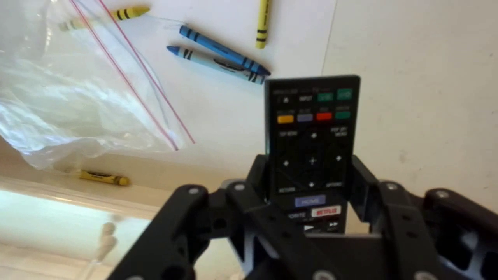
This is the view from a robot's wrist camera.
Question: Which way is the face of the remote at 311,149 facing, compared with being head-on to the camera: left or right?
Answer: right

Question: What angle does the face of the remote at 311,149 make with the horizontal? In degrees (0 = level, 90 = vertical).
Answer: 20 degrees

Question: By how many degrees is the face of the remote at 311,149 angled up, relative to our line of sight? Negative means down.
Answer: -19

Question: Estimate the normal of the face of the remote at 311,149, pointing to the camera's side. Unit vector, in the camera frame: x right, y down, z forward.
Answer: [0.12, 0.29, -0.95]

